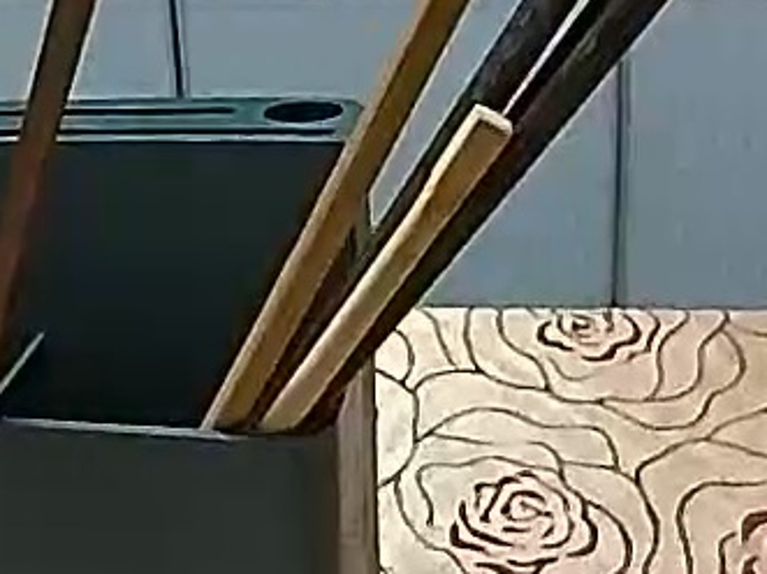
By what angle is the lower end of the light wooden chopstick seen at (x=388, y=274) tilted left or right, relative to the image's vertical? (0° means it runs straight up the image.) 34° left
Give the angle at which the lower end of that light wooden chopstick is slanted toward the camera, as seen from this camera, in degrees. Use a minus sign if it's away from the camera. -32
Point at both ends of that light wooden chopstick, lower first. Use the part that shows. (x=276, y=437) and (x=498, y=111)
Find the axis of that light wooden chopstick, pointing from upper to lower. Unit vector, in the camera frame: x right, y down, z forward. (-0.48, 0.70, 0.53)
